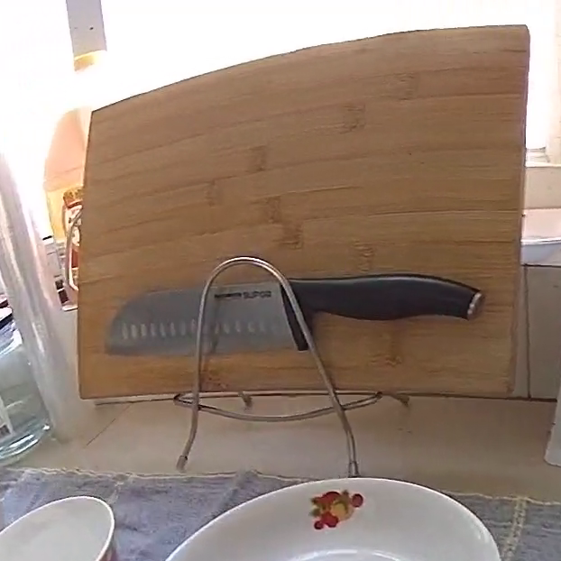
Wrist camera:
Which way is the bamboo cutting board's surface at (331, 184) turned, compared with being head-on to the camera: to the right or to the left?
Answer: Left.
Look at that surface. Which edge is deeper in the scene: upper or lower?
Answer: Upper.
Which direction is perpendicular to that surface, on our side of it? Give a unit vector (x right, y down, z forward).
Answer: (-0.50, -0.09, -0.86)
